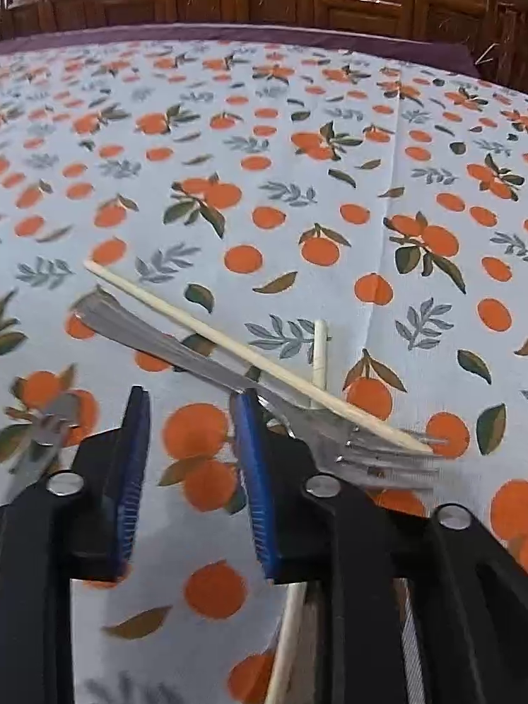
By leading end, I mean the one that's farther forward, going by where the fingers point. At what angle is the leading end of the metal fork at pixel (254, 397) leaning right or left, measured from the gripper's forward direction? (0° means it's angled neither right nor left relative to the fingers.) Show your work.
Ends: left (80, 296); right (431, 489)
Axis, right to left (right, down, forward): x=-0.85, y=-0.43, z=0.29
Fingers: x=-0.15, y=-0.38, z=0.91
Result: Left by 55°.
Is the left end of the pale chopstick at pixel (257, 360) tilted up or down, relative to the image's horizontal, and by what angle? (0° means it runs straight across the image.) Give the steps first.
Ends: left (84, 261); right (429, 455)
Result: Up by 29°.
